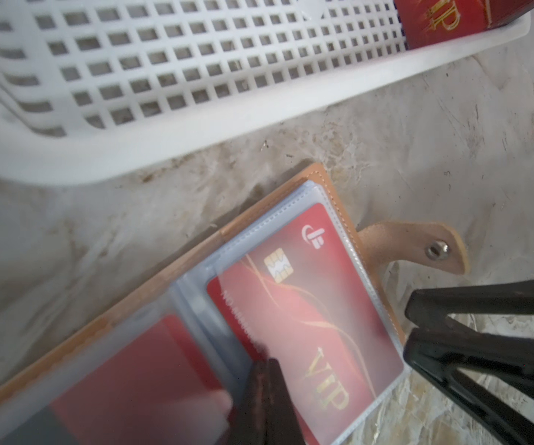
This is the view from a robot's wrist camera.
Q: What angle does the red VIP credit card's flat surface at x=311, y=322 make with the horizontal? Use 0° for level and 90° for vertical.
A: 4°
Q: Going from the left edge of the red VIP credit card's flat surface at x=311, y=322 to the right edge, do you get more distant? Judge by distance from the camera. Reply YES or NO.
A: YES
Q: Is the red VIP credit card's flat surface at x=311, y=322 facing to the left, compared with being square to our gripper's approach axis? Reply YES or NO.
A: NO
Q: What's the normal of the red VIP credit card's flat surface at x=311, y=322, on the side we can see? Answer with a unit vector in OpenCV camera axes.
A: (0.41, -0.05, -0.91)
